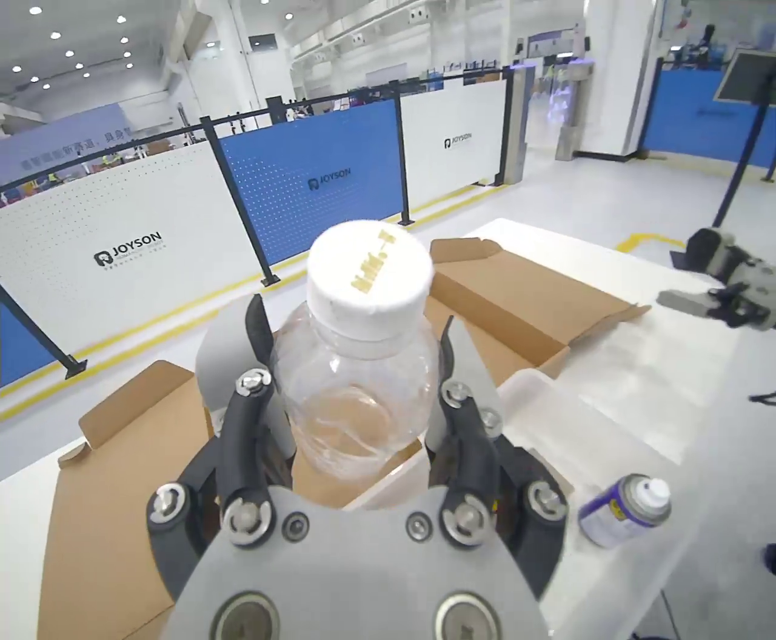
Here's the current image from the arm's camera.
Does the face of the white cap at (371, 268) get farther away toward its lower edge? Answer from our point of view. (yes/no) No.
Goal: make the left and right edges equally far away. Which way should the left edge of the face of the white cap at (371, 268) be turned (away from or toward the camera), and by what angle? Turn it 7 deg away from the camera.
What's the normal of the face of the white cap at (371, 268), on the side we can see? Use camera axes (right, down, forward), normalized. [0.14, -0.50, -0.85]
